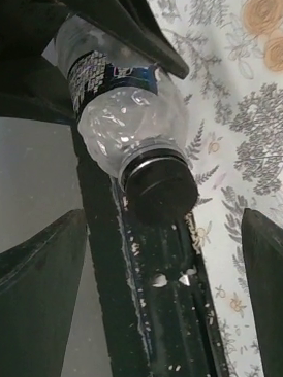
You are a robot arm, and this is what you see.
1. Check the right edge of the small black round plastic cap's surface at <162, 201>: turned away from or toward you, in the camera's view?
away from me
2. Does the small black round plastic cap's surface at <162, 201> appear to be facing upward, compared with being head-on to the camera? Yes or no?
no
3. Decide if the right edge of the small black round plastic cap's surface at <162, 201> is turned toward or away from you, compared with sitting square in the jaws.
away from me
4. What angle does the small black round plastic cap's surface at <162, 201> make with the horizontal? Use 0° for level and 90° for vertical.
66°
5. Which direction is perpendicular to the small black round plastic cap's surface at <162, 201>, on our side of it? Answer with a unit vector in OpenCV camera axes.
x=0.17, y=0.63, z=-0.76
